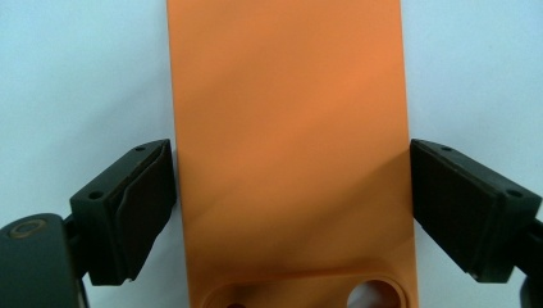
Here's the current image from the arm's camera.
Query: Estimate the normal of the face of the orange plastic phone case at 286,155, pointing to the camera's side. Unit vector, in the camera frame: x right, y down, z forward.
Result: (0.03, 0.06, -1.00)
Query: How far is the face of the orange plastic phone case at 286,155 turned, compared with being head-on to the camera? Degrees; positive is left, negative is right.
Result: -4
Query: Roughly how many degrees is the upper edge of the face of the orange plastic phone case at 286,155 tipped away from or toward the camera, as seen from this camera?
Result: 4 degrees toward
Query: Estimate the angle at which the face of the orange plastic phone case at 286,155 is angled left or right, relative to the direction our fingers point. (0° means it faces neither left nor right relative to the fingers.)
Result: 1 degree right
